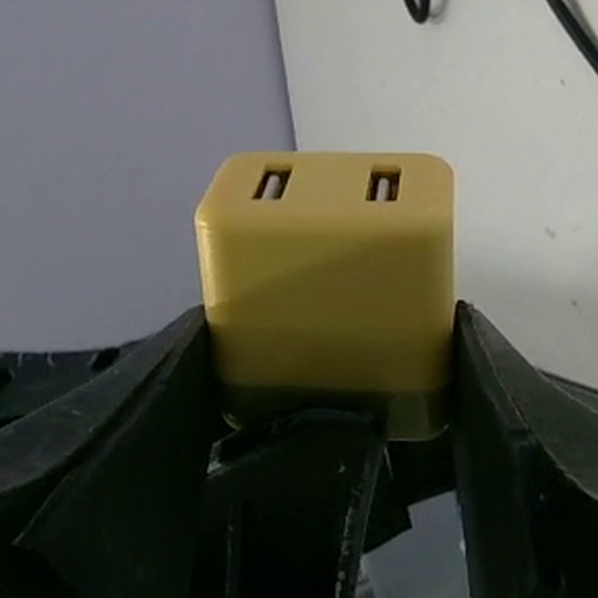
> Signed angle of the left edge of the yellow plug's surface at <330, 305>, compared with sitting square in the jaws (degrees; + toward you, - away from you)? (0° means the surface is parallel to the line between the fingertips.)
-5
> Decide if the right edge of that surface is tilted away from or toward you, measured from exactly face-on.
Toward me.
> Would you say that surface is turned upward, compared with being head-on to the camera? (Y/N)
N
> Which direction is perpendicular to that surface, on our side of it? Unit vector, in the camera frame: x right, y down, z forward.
x=-0.16, y=0.47, z=-0.87
